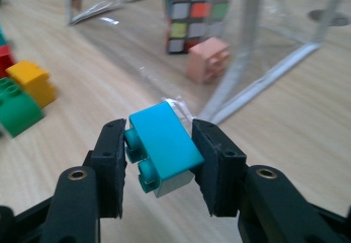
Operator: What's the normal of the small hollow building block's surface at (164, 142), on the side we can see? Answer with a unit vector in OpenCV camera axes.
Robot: x=0.12, y=-0.53, z=-0.84
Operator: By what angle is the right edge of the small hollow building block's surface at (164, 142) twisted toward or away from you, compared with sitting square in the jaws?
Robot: 1° toward me
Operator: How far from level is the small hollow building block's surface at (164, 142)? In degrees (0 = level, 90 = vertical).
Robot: 8°
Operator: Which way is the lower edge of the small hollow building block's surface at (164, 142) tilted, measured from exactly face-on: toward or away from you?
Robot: Toward me
